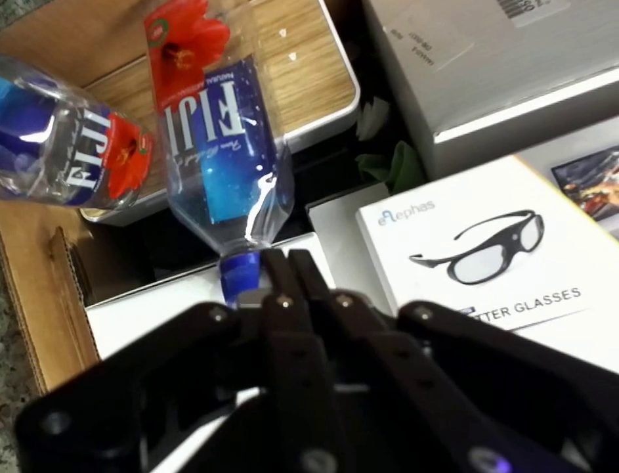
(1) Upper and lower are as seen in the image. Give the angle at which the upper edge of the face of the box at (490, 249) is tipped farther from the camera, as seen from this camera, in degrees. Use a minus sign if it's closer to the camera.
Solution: 2
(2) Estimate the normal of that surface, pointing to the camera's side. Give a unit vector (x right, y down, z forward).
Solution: x=-0.11, y=-0.05, z=-0.99
